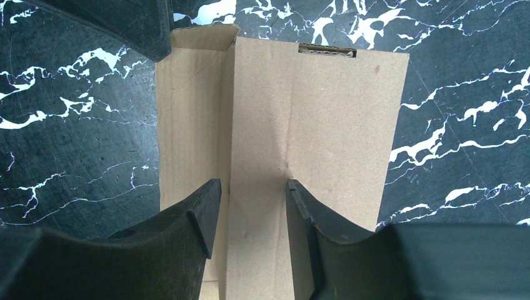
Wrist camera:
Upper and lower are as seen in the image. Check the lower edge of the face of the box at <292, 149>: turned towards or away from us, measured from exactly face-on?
away

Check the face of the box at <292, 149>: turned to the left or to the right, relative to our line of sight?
right

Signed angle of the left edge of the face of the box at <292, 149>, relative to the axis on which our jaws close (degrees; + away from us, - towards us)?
-5

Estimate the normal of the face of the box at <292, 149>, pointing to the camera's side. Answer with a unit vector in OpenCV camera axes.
x=0.11, y=0.25, z=-0.96

